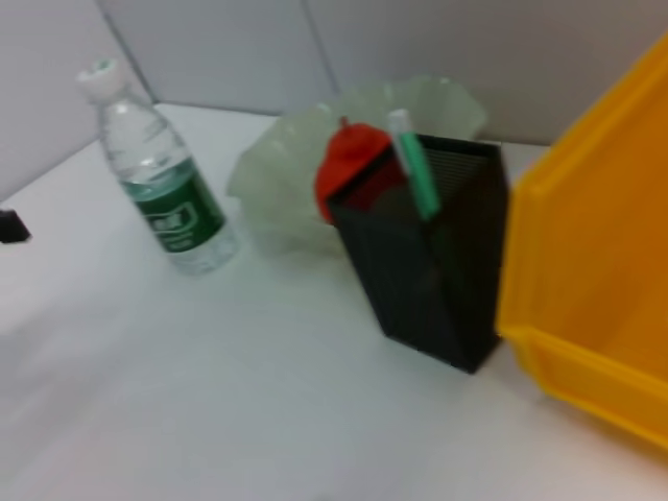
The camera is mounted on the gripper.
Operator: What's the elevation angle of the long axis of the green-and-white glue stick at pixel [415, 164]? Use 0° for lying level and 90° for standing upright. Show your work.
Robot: Ends: upper [395, 109]; lower [434, 218]
Axis, lower to upper (right, down, forward): [-0.37, -0.91, -0.19]
Up: [-0.33, -0.75, -0.56]
Result: 66°
